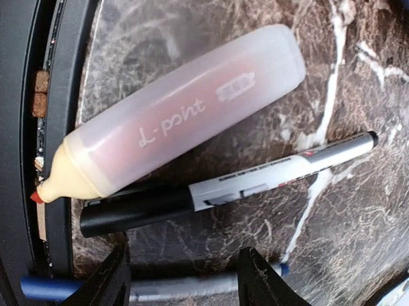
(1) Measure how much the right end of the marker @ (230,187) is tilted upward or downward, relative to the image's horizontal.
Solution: 16 deg up
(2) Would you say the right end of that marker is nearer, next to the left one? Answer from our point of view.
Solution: no
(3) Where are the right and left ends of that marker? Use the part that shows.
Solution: (377,137) and (79,221)
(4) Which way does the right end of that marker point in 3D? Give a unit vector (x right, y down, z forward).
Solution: x=0.95, y=-0.22, z=0.20
